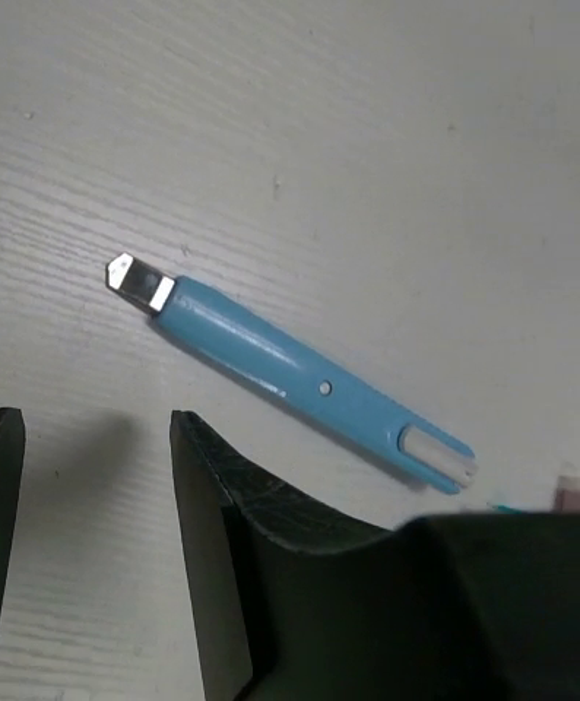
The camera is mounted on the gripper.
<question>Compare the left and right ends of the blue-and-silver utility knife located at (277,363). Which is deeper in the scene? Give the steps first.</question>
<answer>Ends: left (110,262); right (471,480)
Axis, right to left (right, down, forward): (-0.74, -0.47, -0.48)
Result: the right end</answer>
